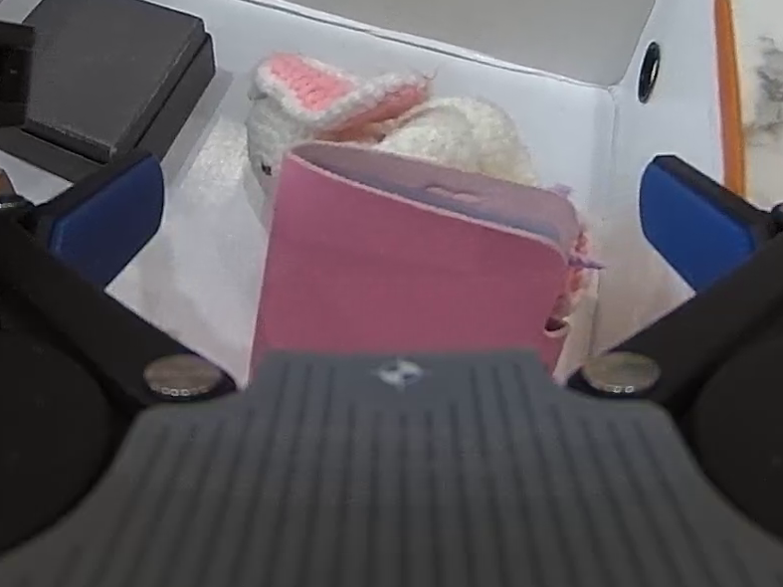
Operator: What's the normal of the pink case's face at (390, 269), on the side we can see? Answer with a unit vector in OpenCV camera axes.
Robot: x=-0.23, y=0.29, z=-0.93
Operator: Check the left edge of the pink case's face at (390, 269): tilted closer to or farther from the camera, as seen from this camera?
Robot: farther
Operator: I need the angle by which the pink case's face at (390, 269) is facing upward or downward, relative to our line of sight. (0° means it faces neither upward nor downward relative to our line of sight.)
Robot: 16° down
